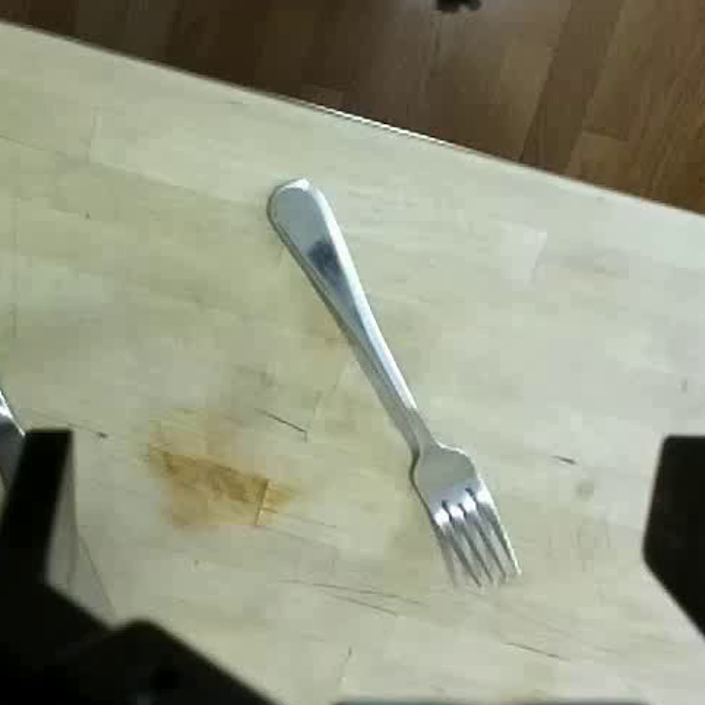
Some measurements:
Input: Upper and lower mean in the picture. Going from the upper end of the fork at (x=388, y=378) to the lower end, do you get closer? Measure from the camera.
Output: No.
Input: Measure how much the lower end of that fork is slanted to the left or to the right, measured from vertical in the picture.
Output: To the right by 28°.
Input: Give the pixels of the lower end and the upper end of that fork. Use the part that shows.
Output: (x=499, y=584) and (x=282, y=182)
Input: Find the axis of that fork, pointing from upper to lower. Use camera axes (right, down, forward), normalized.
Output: x=0.45, y=0.85, z=0.26
